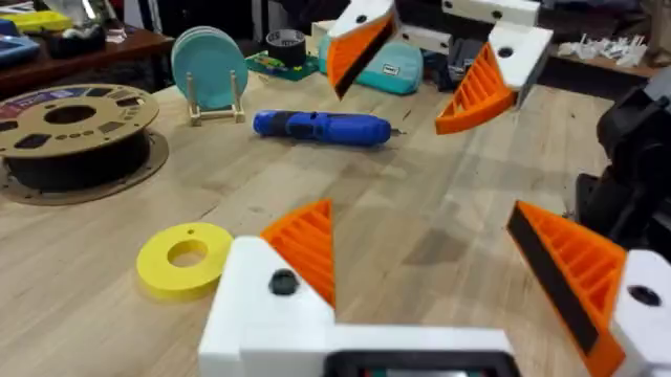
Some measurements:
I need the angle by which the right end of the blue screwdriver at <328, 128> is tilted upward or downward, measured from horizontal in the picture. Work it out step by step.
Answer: Ends: right <402, 134>; left <254, 122>
Result: Down by 5°.
